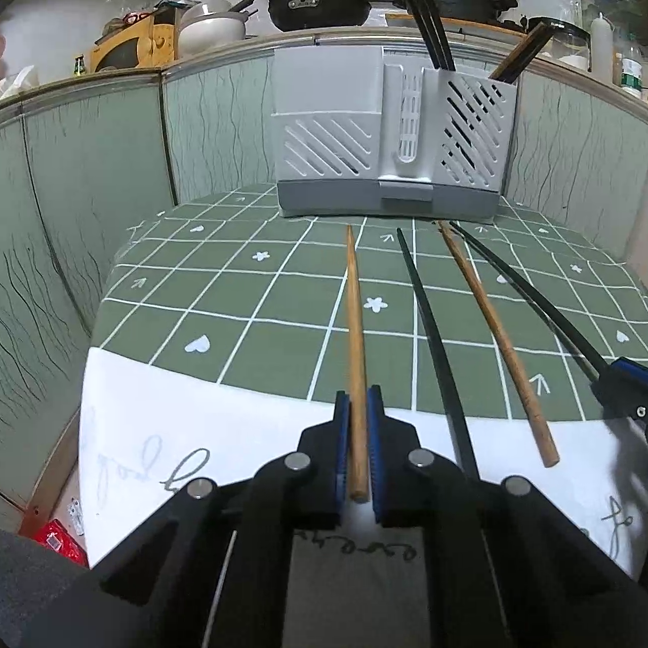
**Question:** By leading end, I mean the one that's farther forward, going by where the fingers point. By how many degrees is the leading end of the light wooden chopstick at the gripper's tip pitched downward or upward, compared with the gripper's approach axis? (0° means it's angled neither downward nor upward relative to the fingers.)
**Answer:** 24° up

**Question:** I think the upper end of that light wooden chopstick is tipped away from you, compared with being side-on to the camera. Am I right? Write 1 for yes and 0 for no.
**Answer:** 1

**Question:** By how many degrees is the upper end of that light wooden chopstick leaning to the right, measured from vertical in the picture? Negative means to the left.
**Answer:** -2

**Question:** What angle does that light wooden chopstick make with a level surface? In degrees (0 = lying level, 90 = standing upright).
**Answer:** 2°

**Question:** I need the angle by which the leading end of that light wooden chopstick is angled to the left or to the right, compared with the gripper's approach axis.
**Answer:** 1° left

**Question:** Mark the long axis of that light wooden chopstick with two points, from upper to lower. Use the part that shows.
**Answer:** column 351, row 225 and column 361, row 502

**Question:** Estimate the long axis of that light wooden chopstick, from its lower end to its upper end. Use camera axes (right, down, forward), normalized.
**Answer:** (0.05, -0.63, 0.77)

